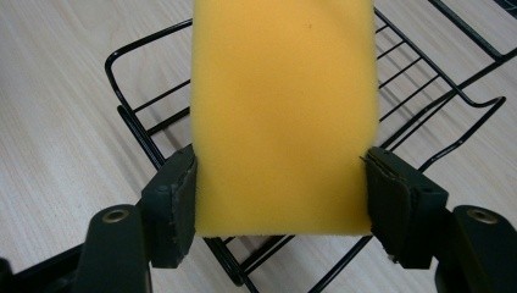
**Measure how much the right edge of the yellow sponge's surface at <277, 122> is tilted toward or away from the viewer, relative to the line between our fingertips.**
toward the viewer by 1°

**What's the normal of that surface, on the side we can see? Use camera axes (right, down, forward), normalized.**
(-0.01, -0.05, -1.00)

